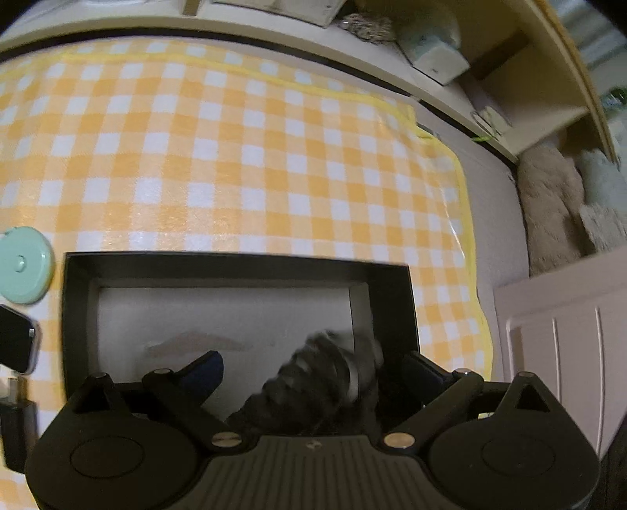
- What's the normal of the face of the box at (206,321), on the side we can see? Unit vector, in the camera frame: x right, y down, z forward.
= x=0.47, y=-0.25, z=-0.85
